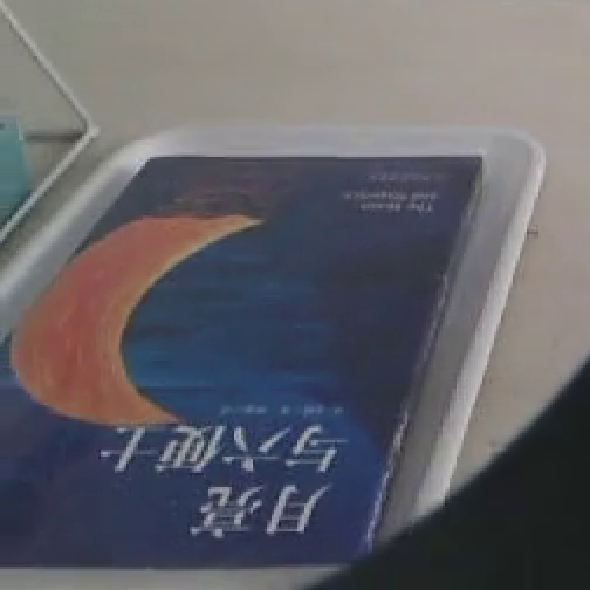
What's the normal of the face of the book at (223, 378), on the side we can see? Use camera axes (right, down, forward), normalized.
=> [-0.17, -0.78, -0.60]
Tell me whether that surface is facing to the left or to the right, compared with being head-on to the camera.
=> left
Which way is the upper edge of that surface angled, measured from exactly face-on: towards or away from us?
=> away
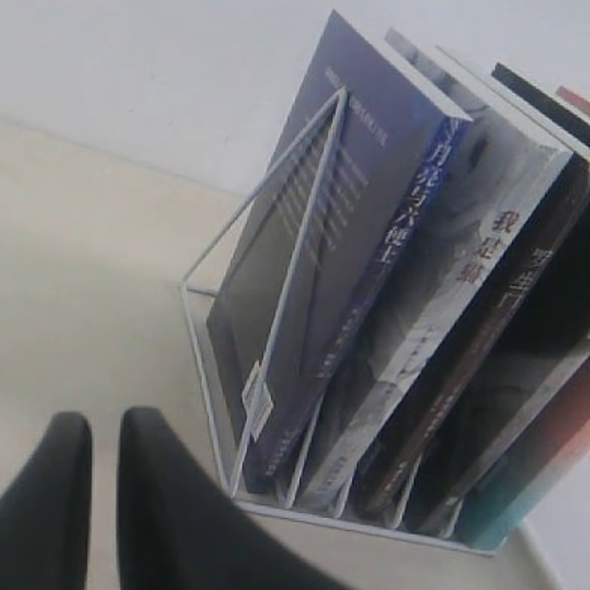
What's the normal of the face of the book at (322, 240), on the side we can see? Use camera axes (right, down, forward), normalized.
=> [-0.88, -0.19, -0.43]
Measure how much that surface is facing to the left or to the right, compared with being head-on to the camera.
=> 63 degrees left
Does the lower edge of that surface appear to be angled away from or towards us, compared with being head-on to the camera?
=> towards
